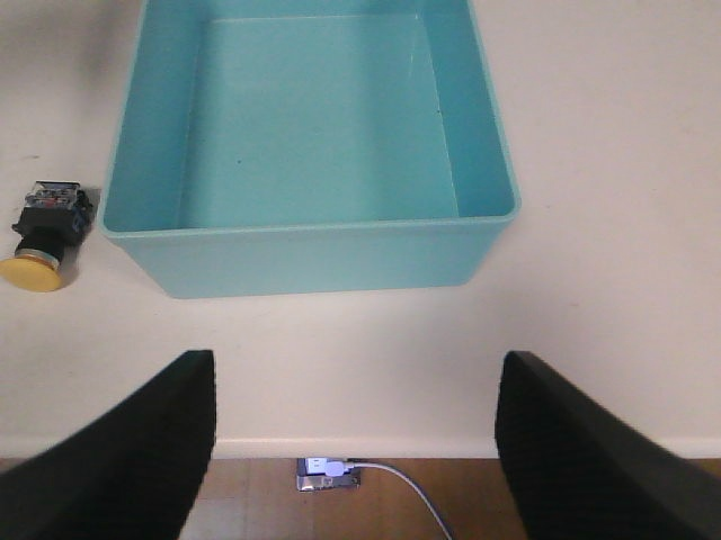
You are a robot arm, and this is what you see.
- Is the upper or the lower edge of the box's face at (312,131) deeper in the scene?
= the upper edge
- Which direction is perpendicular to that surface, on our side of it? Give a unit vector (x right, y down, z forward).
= x=0.01, y=-0.46, z=-0.89
